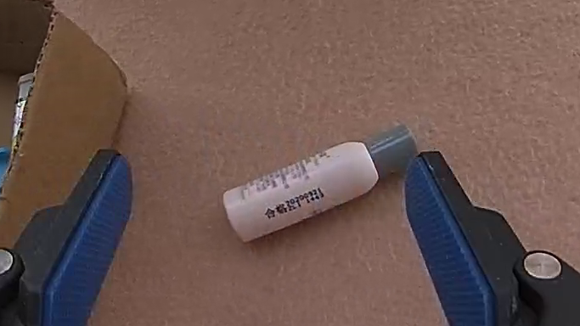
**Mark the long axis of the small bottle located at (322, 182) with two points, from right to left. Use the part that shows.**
(414, 138) and (229, 221)

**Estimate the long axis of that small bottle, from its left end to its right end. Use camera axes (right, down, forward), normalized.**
x=0.92, y=-0.40, z=0.00

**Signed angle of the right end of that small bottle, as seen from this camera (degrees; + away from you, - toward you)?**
3

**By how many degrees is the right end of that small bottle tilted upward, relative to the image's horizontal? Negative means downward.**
24

